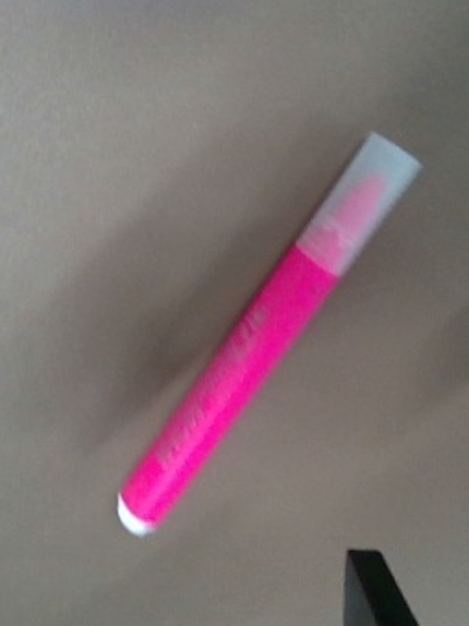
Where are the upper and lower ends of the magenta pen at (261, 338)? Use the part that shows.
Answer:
(397, 147) and (126, 528)
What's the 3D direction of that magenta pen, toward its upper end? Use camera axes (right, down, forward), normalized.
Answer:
x=0.55, y=-0.80, z=-0.23
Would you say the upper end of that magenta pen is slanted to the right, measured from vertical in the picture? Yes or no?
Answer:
yes
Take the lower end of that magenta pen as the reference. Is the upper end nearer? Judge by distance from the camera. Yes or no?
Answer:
yes
